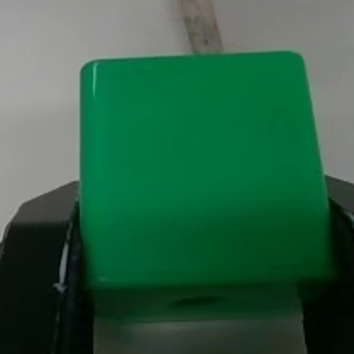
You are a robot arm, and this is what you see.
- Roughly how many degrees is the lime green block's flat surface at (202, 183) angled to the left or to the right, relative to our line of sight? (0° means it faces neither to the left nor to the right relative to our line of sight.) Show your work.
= Normal (right, down, forward): x=0.02, y=-0.29, z=-0.96
Result: 3° right.
